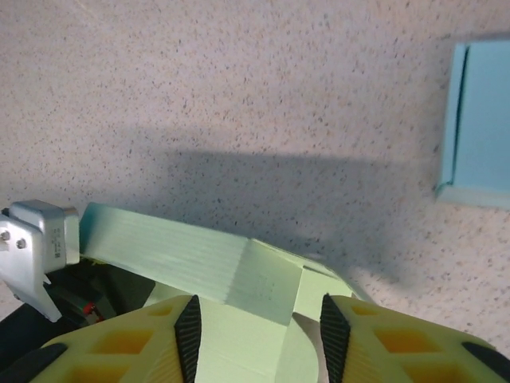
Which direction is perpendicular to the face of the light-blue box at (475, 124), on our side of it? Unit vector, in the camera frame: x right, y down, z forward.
x=-0.40, y=-0.17, z=-0.90

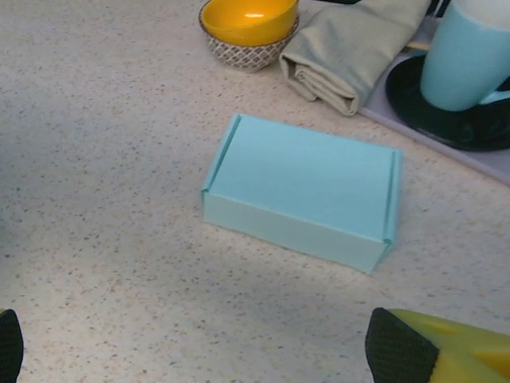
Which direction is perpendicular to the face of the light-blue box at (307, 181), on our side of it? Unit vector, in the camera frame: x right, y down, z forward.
x=0.08, y=-0.59, z=-0.81

